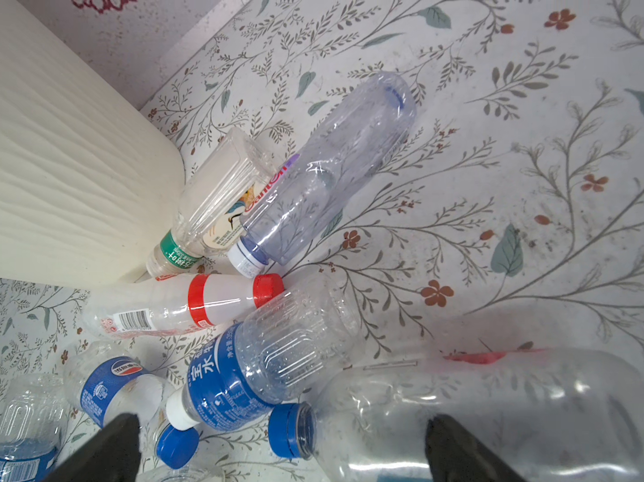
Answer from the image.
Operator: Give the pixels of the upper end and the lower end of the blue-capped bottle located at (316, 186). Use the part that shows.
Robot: (411, 89) and (235, 268)
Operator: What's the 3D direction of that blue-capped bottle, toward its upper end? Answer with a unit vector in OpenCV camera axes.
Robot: (0.74, -0.67, -0.08)
